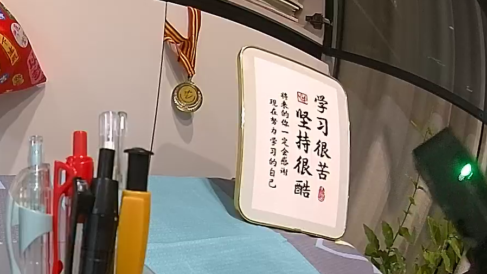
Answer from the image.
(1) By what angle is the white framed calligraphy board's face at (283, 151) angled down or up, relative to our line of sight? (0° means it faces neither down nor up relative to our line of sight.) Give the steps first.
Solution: Normal (right, down, forward): [0.42, -0.20, -0.88]
Result: 11° up
